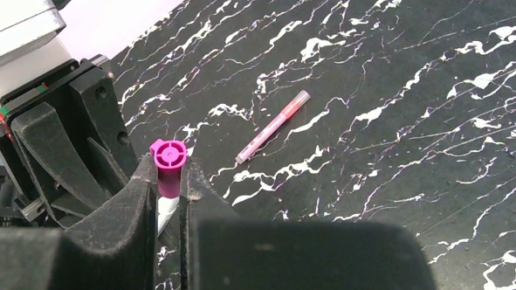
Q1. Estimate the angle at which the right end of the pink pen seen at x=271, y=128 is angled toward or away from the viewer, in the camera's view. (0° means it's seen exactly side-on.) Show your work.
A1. Ends: right x=307, y=93; left x=237, y=162
Axis, left to right (right, down, forward): (0.71, -0.71, 0.04)
Result: 5° away

